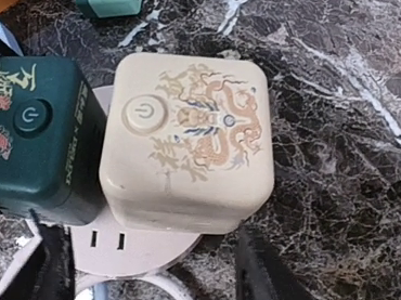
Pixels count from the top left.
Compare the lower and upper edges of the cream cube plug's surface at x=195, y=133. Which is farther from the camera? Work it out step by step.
Normal (right, down, forward): x=0.11, y=-0.36, z=-0.93
Result: the upper edge

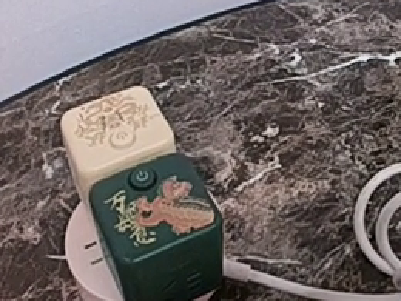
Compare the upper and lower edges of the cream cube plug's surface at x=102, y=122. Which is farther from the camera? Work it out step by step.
Normal (right, down, forward): x=-0.02, y=-0.72, z=-0.70
Result: the upper edge

